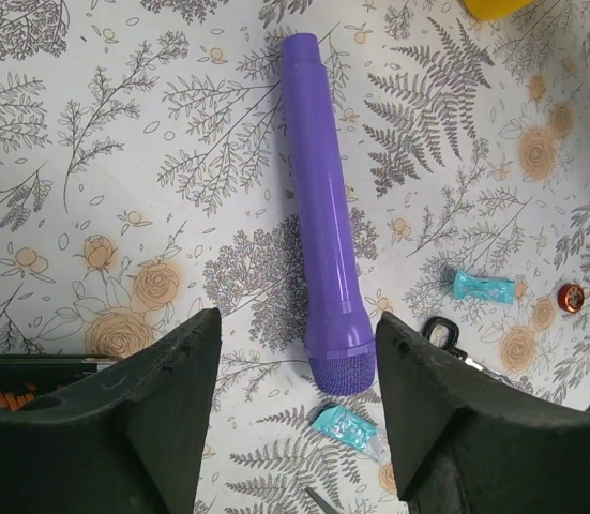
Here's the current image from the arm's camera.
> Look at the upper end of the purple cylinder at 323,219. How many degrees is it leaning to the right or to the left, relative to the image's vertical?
8 degrees to the left.
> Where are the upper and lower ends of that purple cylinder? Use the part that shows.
297,34 and 348,394
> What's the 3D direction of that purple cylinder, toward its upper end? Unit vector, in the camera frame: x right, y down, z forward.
(-0.14, -0.99, -0.02)
